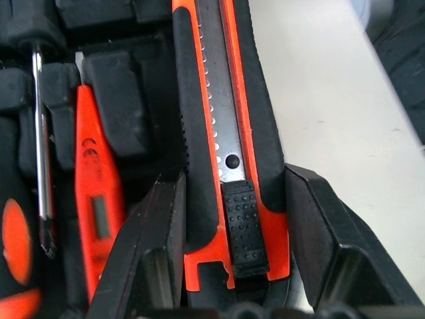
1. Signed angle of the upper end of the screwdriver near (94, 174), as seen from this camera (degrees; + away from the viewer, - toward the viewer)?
20
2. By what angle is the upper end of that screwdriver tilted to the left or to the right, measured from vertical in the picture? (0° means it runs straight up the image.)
5 degrees to the left.
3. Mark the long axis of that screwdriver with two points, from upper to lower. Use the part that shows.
(84, 52) and (105, 298)
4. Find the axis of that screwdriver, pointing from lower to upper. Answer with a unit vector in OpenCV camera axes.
(-0.20, -0.94, 0.27)
